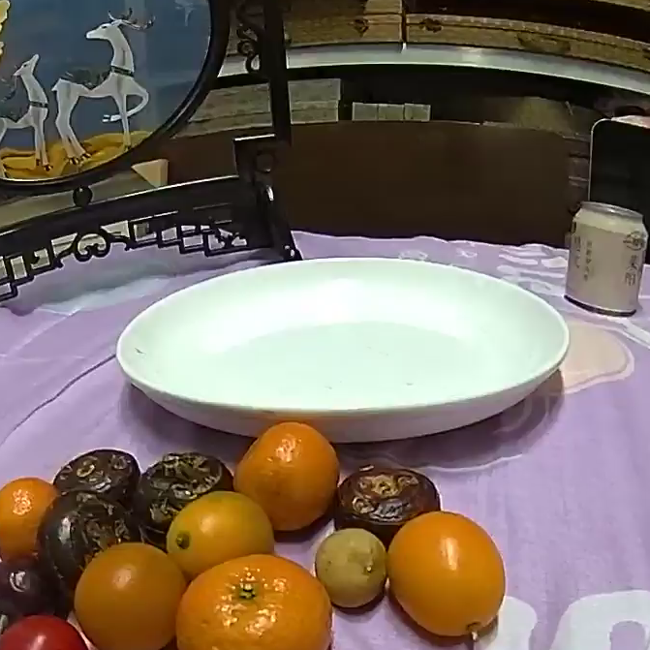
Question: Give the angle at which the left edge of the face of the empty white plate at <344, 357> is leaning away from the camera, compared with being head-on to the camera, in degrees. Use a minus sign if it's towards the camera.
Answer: 4

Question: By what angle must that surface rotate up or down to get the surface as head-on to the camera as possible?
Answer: Turn it down by 65°

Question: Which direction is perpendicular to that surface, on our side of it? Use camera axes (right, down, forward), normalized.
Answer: x=-0.05, y=-0.93, z=-0.36

